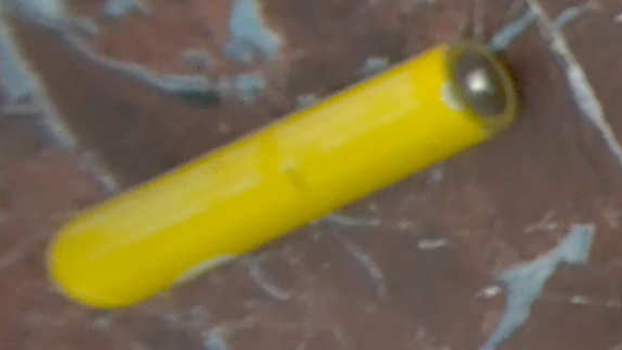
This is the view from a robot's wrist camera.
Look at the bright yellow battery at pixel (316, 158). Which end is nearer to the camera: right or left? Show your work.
Ends: right (502, 62); left (61, 289)
Axis, left to right (right, down, forward): (0.65, -0.38, -0.66)
Result: right
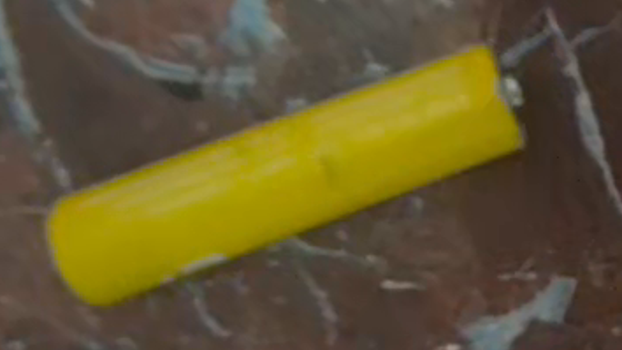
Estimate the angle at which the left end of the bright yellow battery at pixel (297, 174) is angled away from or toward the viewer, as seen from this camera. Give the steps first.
Ends: left (56, 268); right (507, 92)
Axis, right to left (right, down, forward): (-0.90, 0.36, 0.24)
Result: away by 15°
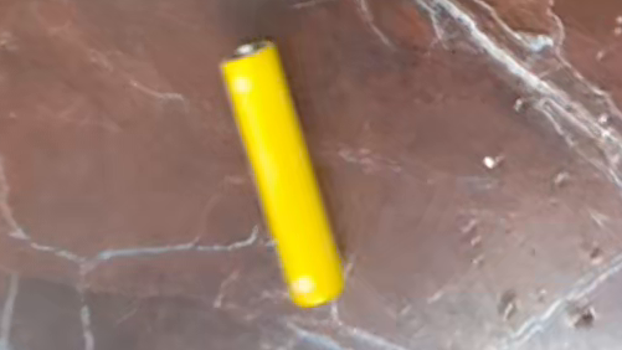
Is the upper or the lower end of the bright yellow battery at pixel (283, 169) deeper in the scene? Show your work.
Ends: upper (246, 45); lower (323, 304)
Axis, lower to upper (right, down, forward): (-0.31, -0.90, -0.32)
Result: lower
